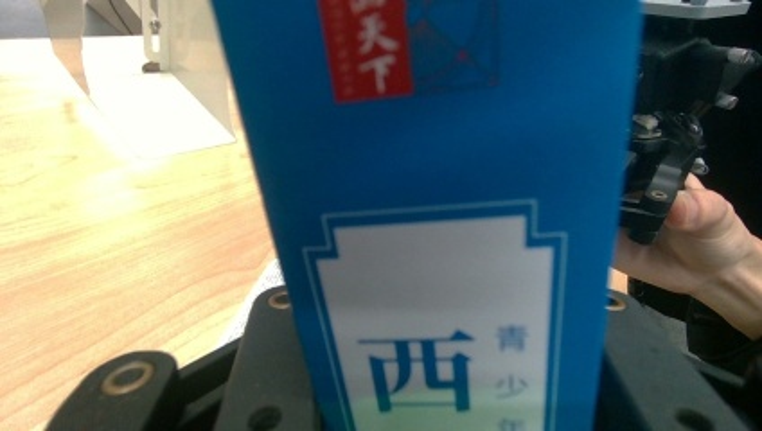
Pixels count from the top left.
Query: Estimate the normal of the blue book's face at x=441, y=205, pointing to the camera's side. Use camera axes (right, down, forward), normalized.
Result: [-0.09, 0.42, -0.91]
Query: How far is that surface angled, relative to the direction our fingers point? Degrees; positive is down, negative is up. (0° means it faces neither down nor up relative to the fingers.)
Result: 6
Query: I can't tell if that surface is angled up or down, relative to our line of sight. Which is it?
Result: Down
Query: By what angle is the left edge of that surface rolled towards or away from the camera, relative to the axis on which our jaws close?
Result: 5° away from the camera
